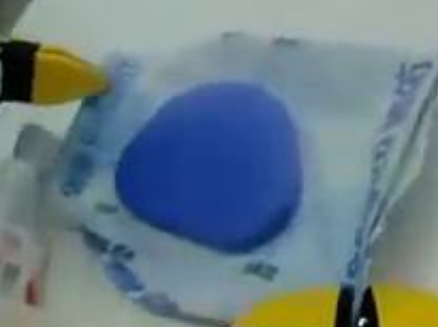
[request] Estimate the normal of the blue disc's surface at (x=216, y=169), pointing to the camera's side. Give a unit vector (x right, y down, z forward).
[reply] [-0.62, -0.42, -0.67]
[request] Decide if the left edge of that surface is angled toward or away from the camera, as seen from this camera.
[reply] away
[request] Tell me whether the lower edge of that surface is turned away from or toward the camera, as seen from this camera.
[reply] toward
